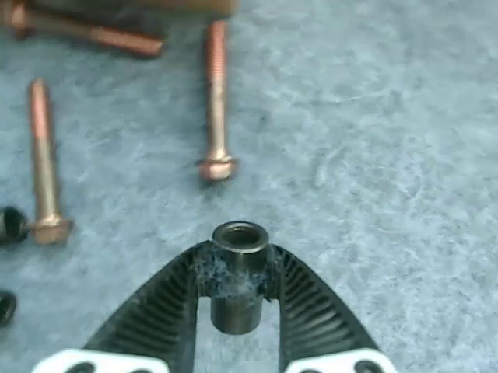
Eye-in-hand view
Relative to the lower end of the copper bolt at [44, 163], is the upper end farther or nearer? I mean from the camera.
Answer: farther
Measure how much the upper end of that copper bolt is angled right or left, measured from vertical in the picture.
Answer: left by 4°
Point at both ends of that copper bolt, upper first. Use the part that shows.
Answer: [37, 79] and [50, 243]
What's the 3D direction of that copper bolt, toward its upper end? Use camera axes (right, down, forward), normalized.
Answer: x=-0.13, y=-0.99, z=0.08
